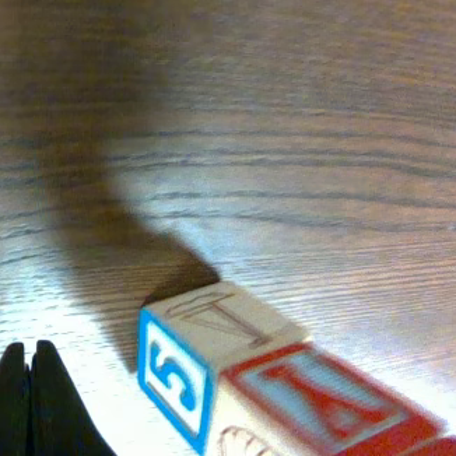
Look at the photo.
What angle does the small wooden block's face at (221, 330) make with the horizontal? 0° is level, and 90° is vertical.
88°
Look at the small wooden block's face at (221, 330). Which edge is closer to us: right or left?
Left
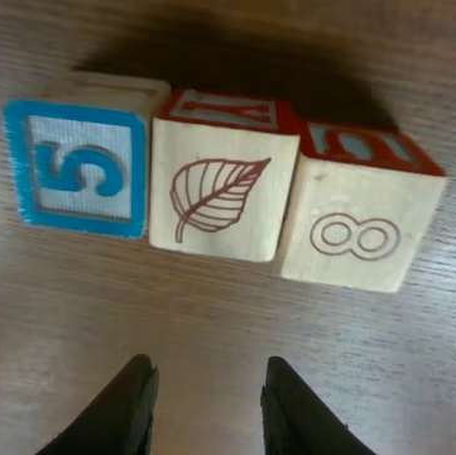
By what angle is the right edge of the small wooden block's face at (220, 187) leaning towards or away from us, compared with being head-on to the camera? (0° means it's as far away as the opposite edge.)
Towards by 6°
